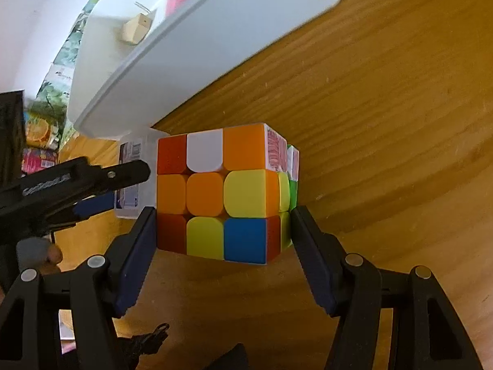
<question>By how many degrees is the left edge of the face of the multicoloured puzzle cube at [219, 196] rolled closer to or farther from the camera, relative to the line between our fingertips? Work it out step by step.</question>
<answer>Normal (right, down, forward): (-0.34, -0.01, -0.94)
Line between the fingertips: (1.00, 0.00, 0.08)
Result: Farther from the camera by 25 degrees.</answer>
